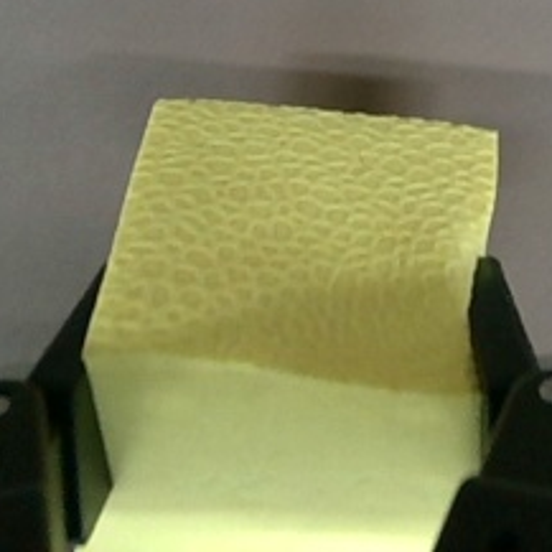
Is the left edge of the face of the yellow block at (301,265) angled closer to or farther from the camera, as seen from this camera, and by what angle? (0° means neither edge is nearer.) closer to the camera by 4°
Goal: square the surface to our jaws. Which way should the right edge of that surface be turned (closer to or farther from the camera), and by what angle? turn it closer to the camera by 5°
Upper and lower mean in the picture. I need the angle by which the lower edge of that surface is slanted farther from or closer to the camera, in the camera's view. closer to the camera by 43°
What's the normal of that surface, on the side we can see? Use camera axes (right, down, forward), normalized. x=0.03, y=-0.68, z=-0.73
